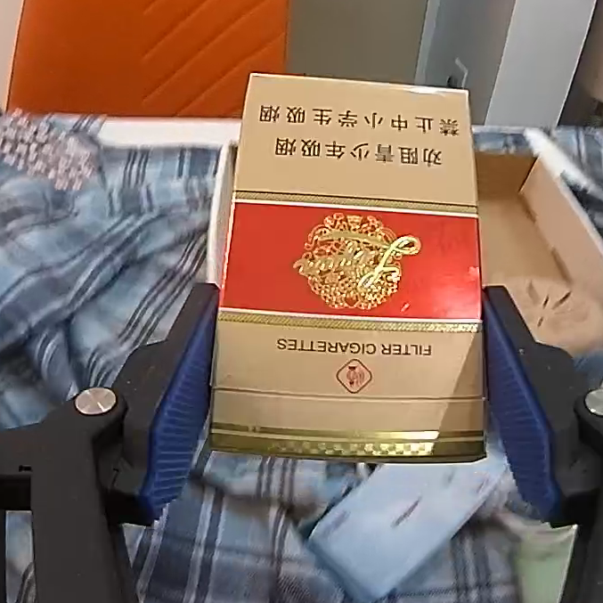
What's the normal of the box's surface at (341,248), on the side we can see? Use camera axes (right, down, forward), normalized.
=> (0.02, -0.17, -0.99)
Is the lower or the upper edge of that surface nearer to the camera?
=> Lower.
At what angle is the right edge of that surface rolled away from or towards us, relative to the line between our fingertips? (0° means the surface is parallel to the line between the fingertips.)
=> 5° away.
